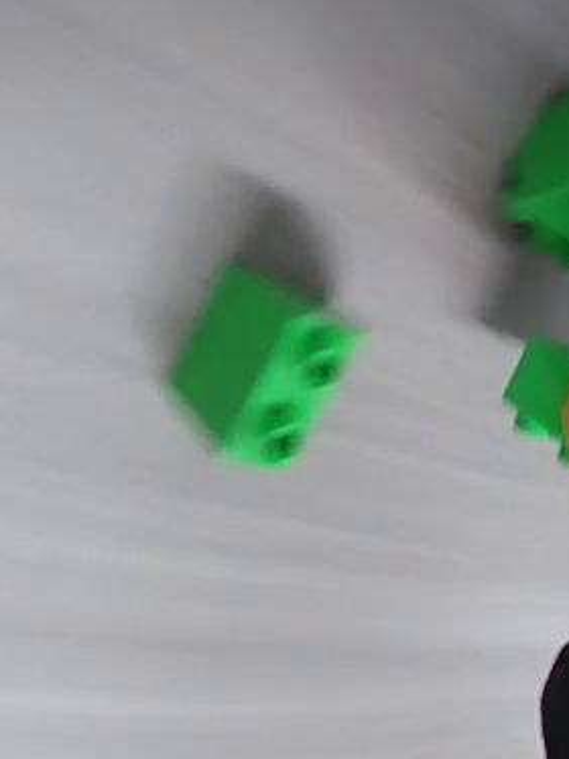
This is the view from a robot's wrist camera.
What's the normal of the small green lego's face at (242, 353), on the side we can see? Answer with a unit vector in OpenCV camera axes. x=-0.68, y=-0.23, z=-0.70
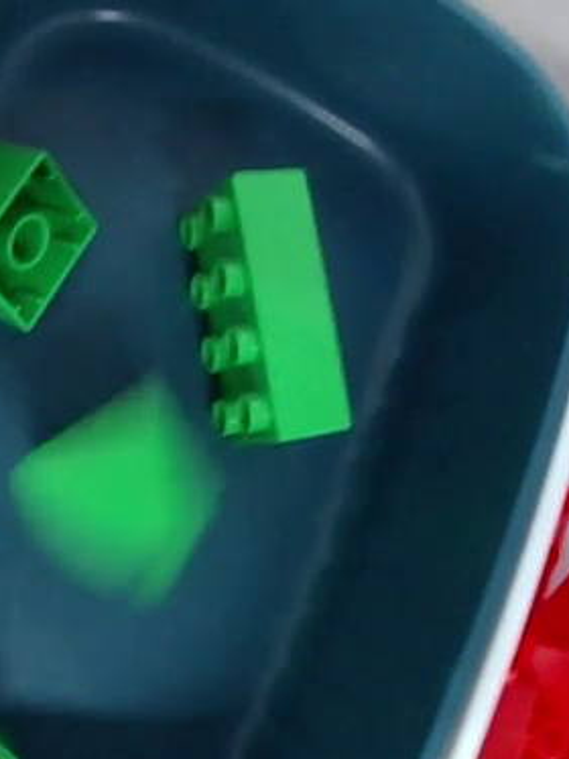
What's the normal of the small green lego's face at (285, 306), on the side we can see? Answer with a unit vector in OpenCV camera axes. x=0.42, y=-0.07, z=-0.91
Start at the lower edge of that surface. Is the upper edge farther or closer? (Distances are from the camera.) Farther
